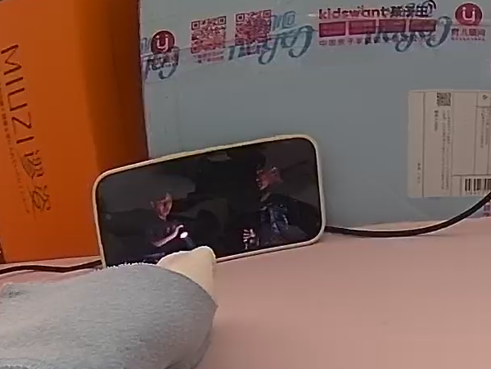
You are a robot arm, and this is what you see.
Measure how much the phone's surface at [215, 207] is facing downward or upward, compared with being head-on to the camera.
Downward by 3°
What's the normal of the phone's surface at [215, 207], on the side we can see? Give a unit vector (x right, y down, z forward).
[0.02, 0.02, -1.00]
